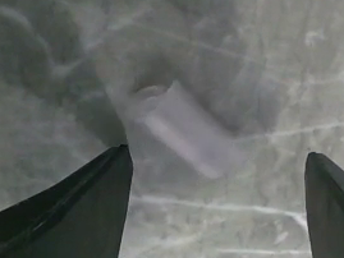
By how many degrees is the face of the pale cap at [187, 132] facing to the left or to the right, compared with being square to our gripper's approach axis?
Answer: right by 19°
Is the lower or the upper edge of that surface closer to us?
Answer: upper
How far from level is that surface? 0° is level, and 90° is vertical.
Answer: 0°
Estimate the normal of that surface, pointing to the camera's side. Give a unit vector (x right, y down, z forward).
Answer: (0.23, 0.72, -0.66)
